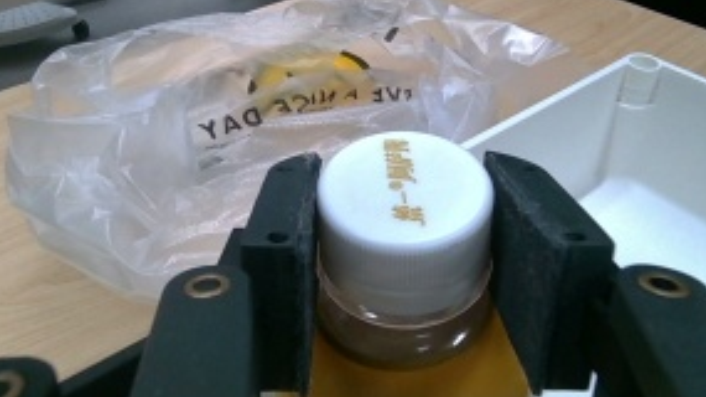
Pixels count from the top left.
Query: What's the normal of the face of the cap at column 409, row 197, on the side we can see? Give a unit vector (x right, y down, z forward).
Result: [-0.01, -0.73, -0.69]
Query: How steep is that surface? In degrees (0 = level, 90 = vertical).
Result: 1 degree
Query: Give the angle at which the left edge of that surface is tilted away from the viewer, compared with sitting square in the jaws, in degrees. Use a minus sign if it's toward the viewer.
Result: 1
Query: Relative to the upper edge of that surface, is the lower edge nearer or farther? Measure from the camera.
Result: nearer
